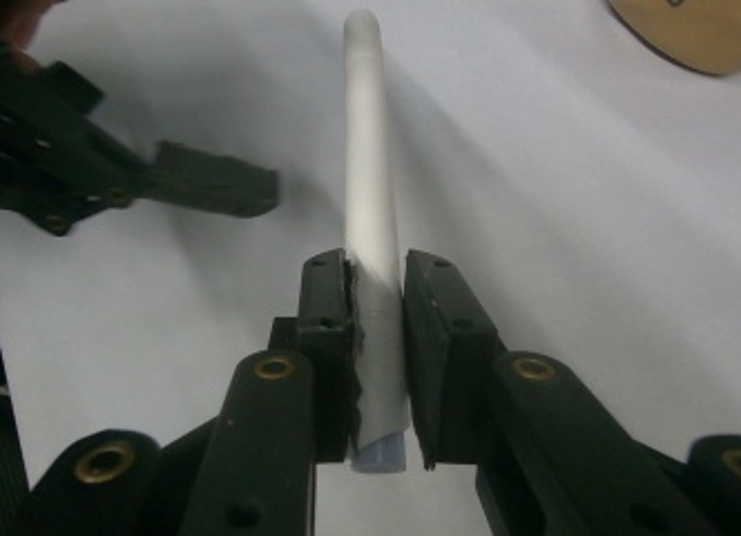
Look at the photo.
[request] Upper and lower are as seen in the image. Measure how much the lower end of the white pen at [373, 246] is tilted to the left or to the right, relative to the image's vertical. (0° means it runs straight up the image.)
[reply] to the right by 3 deg
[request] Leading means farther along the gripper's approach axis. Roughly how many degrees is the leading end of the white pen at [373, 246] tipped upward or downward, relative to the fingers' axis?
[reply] upward by 43 deg
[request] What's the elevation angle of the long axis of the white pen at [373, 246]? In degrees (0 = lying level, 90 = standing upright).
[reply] 6 deg
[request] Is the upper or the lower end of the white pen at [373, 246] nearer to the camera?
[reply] the lower end
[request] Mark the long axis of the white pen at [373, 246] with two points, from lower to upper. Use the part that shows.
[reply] [383, 472] and [361, 11]
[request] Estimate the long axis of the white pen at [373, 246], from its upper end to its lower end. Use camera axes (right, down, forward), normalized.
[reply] [0.04, 0.87, -0.48]
